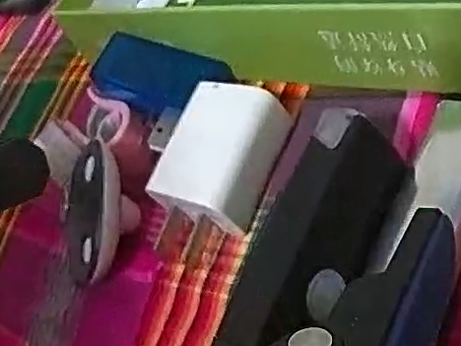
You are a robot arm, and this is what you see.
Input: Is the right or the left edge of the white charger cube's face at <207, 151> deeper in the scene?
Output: Left
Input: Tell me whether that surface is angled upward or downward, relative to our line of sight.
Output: Up
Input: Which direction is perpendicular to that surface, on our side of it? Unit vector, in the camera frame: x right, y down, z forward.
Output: (-0.53, -0.49, -0.69)
